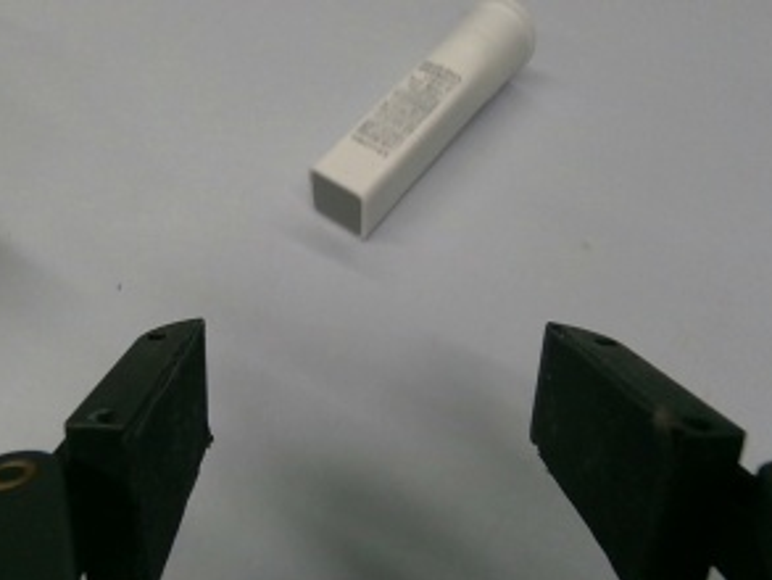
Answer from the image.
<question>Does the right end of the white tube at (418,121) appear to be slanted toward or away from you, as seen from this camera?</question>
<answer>away from me</answer>
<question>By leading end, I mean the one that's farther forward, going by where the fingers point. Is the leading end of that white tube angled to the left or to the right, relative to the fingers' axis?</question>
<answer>to the right</answer>
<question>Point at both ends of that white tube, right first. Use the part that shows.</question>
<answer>(527,13) and (324,214)</answer>
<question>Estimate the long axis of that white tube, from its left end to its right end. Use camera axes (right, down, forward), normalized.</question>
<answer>x=0.60, y=-0.68, z=0.43</answer>
